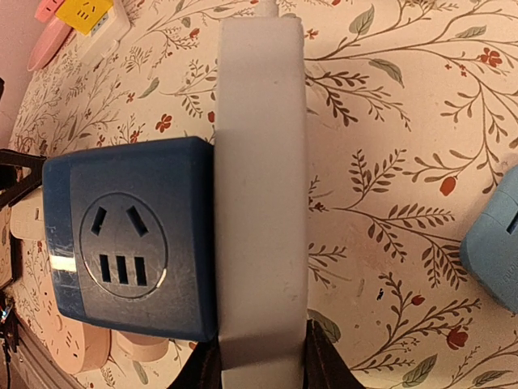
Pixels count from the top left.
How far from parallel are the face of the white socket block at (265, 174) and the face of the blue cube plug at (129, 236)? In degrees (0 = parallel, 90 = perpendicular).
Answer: 3 degrees
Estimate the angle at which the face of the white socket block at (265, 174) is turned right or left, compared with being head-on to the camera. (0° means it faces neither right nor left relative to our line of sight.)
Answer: 1 degree left
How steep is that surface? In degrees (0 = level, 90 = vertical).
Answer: 24 degrees
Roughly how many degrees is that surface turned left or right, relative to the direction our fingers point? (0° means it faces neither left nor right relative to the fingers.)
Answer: 2 degrees left
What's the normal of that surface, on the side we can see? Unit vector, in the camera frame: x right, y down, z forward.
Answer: x=-0.04, y=-0.01, z=-1.00
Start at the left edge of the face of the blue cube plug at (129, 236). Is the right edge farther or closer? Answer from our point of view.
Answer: Closer
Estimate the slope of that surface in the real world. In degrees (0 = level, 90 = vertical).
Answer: 24 degrees
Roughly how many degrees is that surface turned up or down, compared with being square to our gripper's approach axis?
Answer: 24 degrees up
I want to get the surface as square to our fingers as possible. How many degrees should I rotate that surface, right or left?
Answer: Turn it 4 degrees right
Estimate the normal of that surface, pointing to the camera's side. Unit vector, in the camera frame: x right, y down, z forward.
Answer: x=-0.08, y=0.03, z=-1.00
